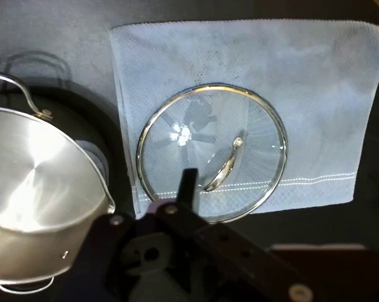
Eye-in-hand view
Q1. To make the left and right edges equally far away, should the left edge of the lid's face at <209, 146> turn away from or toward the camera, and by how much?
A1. Turn it 8 degrees away from the camera

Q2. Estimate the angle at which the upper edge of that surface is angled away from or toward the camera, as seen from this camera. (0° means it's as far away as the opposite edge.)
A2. 22 degrees toward

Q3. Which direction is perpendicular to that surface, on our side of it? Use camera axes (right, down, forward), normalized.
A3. [0.07, 0.38, -0.92]

